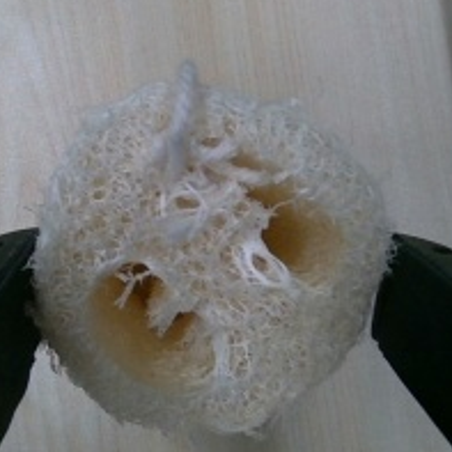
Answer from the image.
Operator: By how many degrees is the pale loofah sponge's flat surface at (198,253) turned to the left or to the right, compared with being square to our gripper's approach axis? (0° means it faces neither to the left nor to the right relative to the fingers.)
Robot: 0°.
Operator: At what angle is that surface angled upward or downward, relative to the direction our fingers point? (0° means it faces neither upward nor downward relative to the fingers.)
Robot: Up by 6°.
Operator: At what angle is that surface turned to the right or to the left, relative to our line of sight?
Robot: Right by 5°.
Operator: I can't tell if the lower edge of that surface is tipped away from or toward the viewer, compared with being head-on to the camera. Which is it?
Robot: Away.
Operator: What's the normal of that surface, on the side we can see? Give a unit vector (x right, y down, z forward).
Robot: [0.13, 0.22, -0.97]
